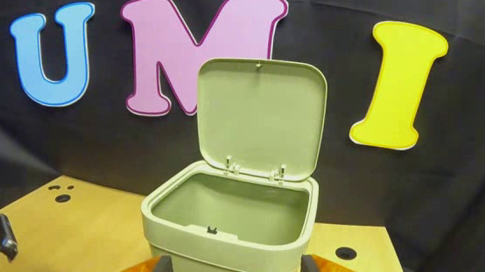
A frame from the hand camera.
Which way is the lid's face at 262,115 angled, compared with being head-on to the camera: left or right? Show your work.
Normal (right, down, forward): [-0.30, 0.36, -0.88]
Result: Left.

